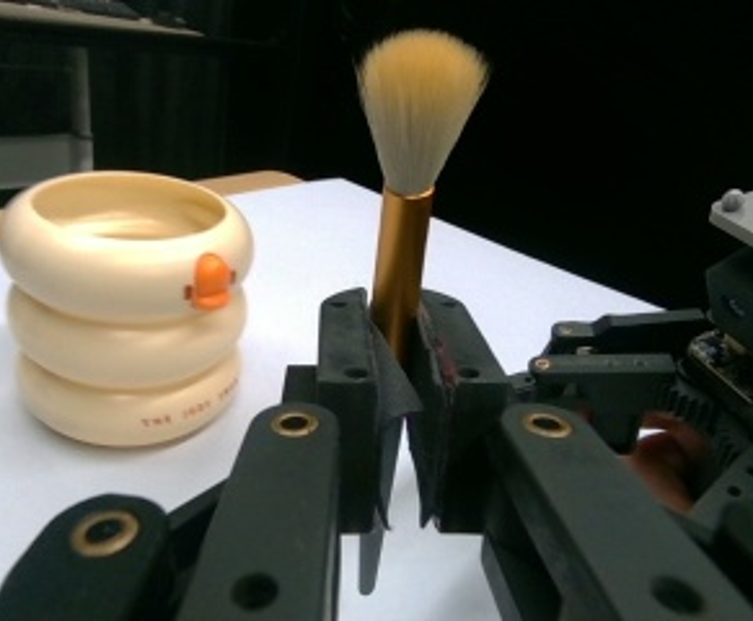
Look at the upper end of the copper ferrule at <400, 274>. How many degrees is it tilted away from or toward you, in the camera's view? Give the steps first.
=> Ends: upper <410, 188>; lower <390, 359>
Axis, lower to upper (right, down, forward): [0.08, -0.87, -0.49]
Result: Toward me by 26 deg
